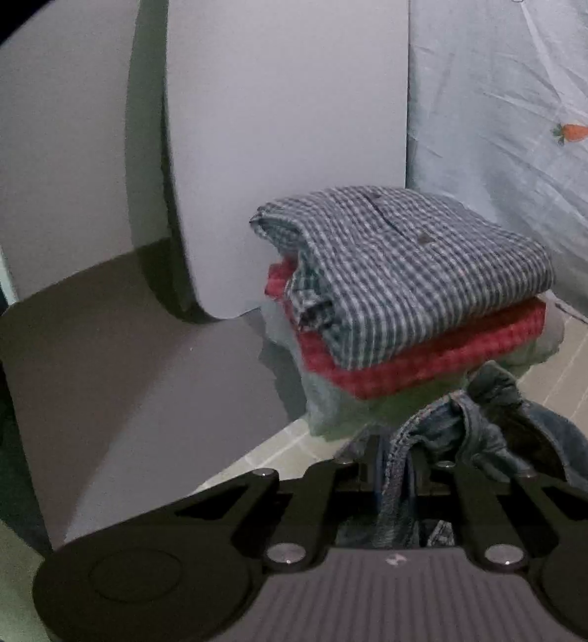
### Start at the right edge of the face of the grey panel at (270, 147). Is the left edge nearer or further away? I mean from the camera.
nearer

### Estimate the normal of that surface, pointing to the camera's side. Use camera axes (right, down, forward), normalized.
(0.57, 0.35, -0.74)

